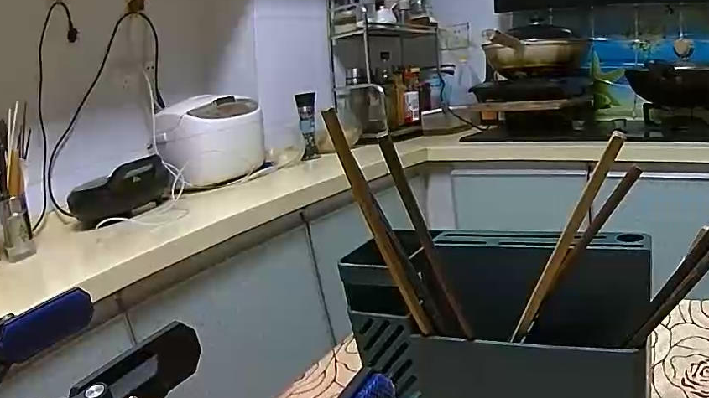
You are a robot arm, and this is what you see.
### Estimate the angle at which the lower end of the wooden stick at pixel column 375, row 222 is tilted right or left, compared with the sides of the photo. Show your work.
Ends: lower column 430, row 334; upper column 327, row 108
Result: 25° right

